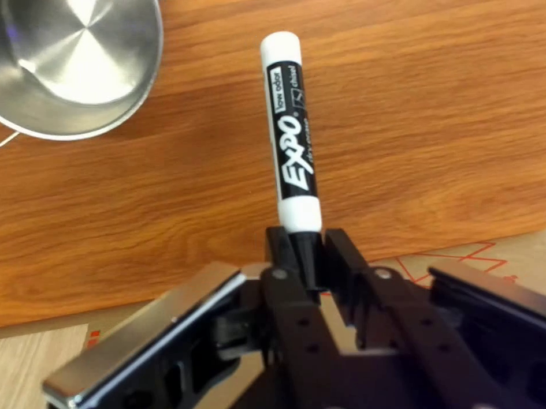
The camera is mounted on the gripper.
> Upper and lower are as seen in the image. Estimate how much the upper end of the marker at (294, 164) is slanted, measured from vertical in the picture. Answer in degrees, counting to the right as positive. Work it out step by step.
Ends: upper (277, 32); lower (310, 290)
Result: -7
